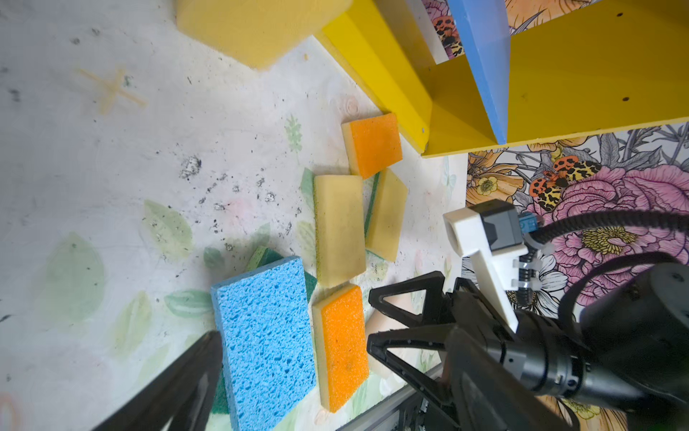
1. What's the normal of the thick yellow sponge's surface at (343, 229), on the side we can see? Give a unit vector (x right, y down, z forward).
[0.74, 0.03, -0.67]
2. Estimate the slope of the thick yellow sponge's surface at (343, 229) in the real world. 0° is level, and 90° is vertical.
2 degrees.
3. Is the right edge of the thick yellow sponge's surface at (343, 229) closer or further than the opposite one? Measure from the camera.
Further.
